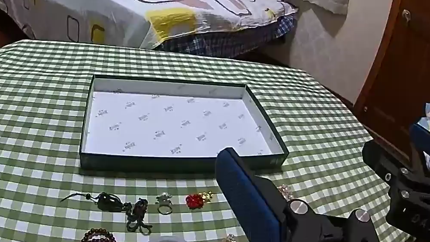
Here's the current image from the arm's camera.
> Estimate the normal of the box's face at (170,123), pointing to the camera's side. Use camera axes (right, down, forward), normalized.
(0.28, -0.76, -0.58)
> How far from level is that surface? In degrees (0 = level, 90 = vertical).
0°
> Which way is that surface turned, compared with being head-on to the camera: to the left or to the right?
right
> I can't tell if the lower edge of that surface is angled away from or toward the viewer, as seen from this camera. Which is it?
toward
